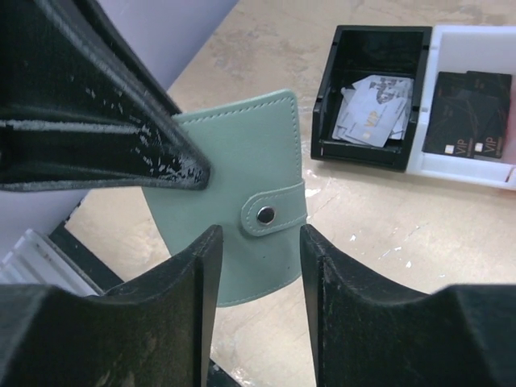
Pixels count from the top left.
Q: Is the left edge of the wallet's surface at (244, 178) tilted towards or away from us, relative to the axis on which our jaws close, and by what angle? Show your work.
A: Normal (right, down, forward): x=0.26, y=0.45, z=-0.85
Line between the fingertips: x=1.00, y=-0.01, z=-0.02
Result: 16 deg towards
